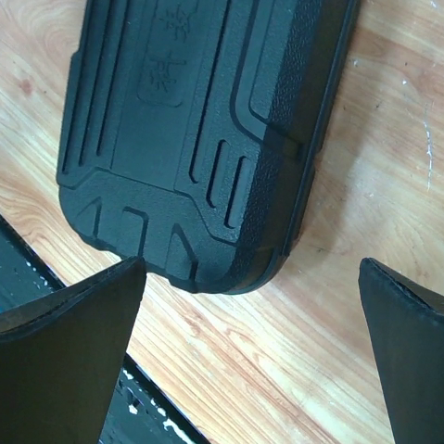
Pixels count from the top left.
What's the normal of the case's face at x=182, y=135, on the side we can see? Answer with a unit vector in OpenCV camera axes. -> [-0.49, 0.02, -0.87]
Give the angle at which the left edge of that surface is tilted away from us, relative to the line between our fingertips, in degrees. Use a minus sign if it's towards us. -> 23
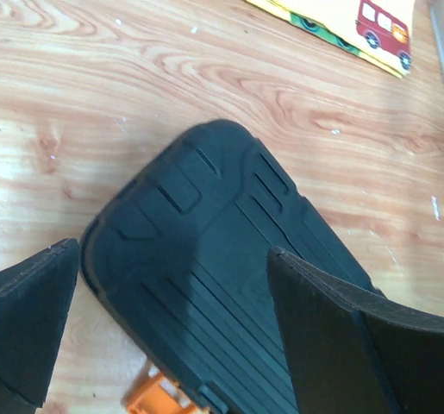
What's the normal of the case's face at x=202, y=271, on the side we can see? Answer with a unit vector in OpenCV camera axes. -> [0.47, -0.14, -0.87]
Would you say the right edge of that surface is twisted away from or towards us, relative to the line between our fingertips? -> away from us
